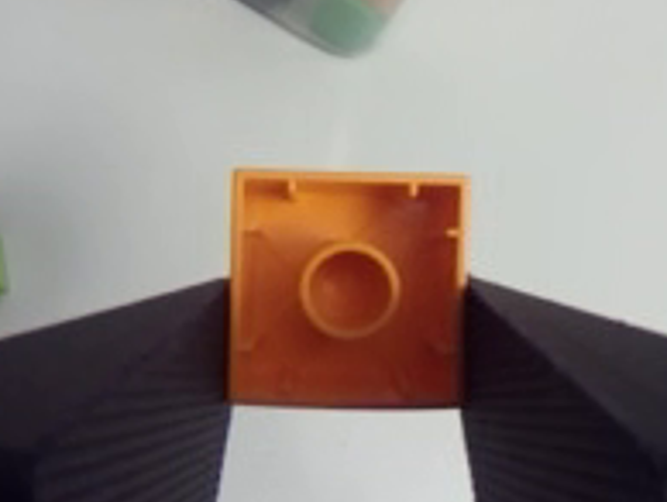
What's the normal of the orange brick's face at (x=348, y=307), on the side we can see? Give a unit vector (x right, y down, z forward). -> [-0.04, -0.03, -1.00]
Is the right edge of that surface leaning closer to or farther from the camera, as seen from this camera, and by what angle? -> Closer to the camera by 1 deg
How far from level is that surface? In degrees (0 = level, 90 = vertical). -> 17 deg
